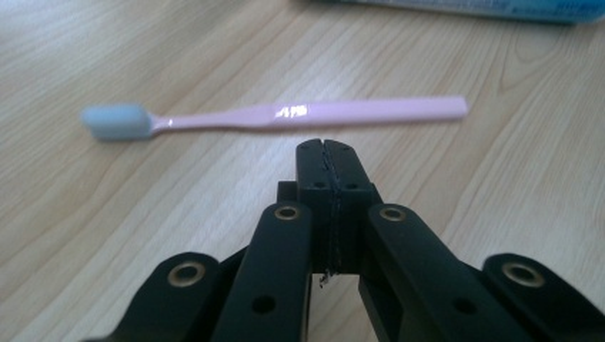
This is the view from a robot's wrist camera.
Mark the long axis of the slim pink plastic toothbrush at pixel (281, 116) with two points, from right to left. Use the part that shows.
(467, 107) and (83, 128)
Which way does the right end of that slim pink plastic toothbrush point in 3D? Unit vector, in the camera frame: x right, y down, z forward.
x=0.99, y=-0.08, z=0.13
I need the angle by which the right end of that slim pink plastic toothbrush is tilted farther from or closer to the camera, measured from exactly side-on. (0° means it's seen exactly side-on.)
6 degrees farther
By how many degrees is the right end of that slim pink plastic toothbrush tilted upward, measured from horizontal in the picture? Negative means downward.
3
